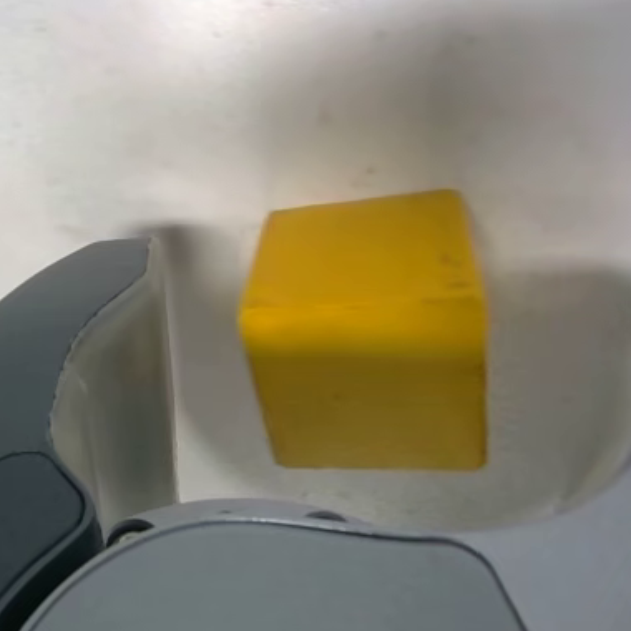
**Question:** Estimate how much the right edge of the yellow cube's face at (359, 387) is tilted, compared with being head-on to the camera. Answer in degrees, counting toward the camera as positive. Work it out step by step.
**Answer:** Normal (right, down, forward): x=-0.08, y=0.53, z=-0.85
Result: 2

